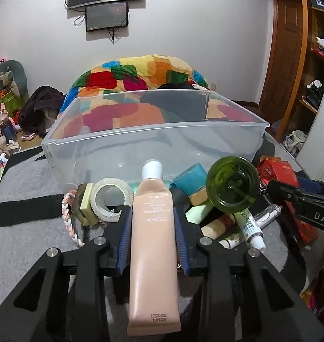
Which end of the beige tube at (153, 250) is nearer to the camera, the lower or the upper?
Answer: lower
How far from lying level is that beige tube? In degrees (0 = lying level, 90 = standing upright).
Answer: 2 degrees
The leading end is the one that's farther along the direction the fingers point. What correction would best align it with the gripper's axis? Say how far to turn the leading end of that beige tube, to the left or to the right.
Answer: 0 degrees
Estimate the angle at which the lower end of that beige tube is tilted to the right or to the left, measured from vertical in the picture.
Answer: right by 1 degree
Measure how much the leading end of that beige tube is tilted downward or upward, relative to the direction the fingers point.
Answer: up by 23 degrees
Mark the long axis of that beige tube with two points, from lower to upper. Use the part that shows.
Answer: (155, 336) and (152, 160)
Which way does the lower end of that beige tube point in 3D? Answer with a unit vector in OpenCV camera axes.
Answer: x=0.05, y=0.62, z=-0.78
